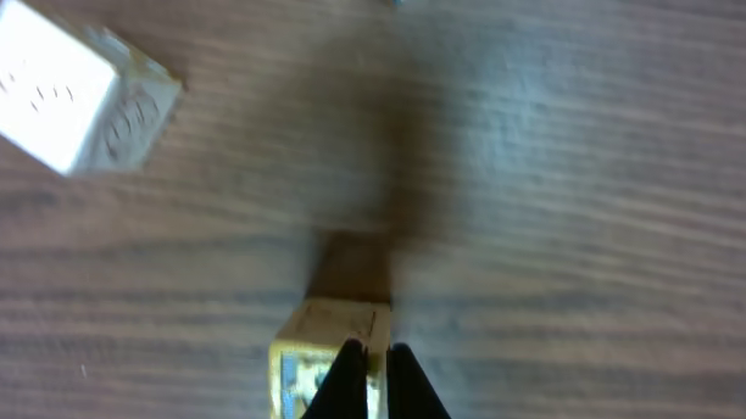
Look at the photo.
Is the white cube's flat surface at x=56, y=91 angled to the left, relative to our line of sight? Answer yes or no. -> Yes.
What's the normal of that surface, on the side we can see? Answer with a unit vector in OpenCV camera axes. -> (-0.08, 0.22, -0.97)
